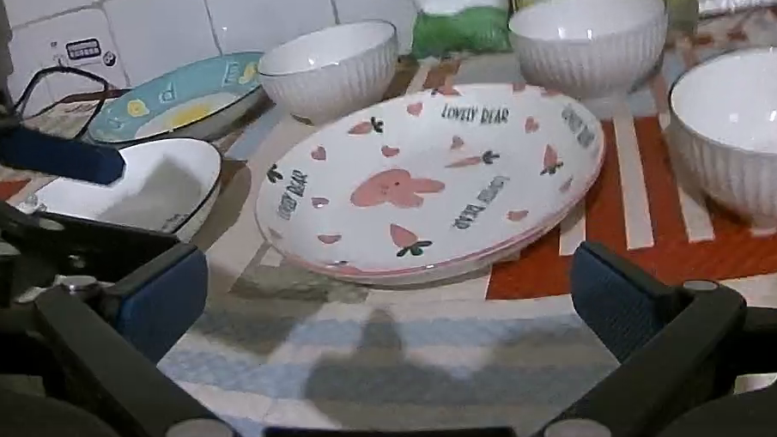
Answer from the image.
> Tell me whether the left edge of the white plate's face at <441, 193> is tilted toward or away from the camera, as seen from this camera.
away
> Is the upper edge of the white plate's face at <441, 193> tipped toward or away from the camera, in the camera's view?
away
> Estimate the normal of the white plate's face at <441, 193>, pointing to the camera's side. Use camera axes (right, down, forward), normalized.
[-0.26, -0.81, -0.53]
